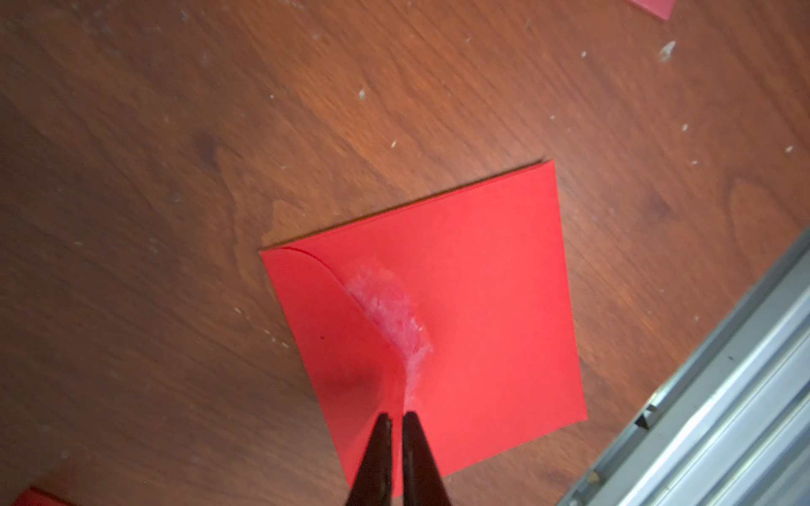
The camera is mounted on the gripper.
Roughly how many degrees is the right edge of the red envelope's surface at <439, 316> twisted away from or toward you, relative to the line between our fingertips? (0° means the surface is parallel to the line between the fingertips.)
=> Away by 8 degrees
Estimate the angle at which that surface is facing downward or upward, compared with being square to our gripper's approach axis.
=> Up by 16 degrees
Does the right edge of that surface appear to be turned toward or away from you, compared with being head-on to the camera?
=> Away
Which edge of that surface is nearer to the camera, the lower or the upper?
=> Upper
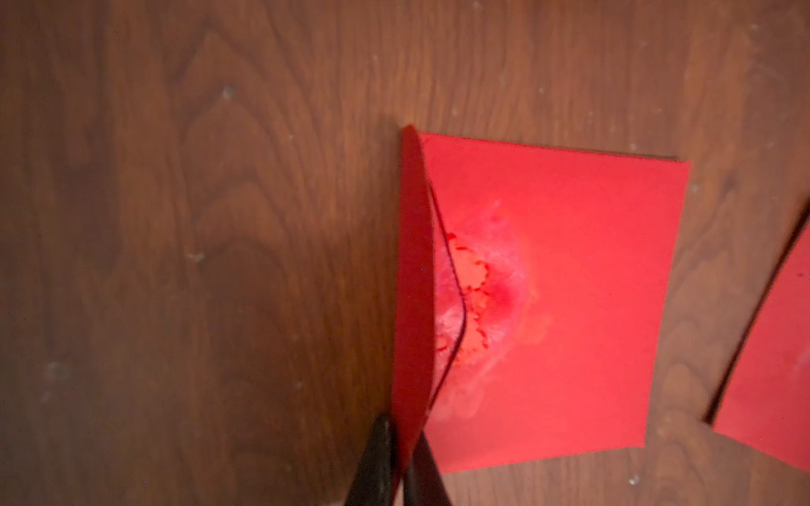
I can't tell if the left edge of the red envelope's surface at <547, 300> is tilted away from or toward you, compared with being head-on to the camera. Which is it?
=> Toward
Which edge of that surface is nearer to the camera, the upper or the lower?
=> Upper
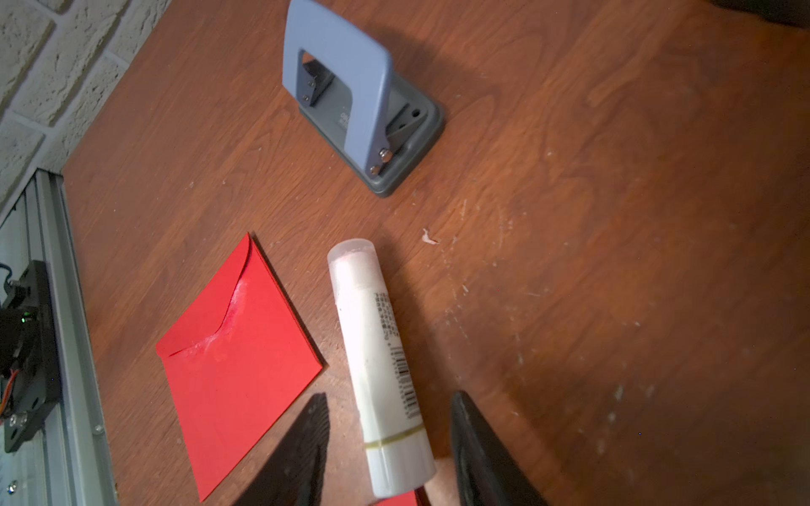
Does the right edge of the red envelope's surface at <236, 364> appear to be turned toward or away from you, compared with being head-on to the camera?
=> Toward
